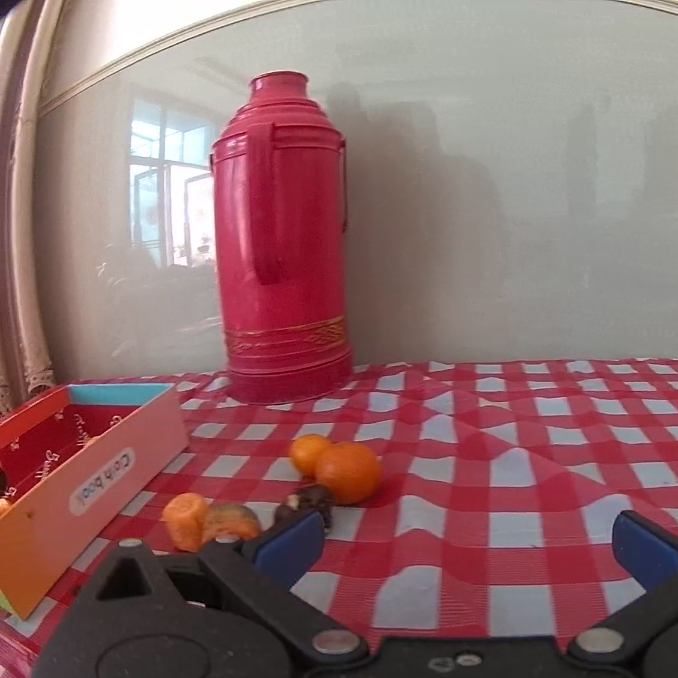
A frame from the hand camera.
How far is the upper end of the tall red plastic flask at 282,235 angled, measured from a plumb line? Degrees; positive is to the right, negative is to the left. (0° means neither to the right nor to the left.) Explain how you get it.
Ends: upper 296,71; lower 287,402
Axis, lower to upper (right, down, forward): [-0.02, -0.97, -0.25]
Up: [-0.10, -0.97, -0.22]
Result: 5
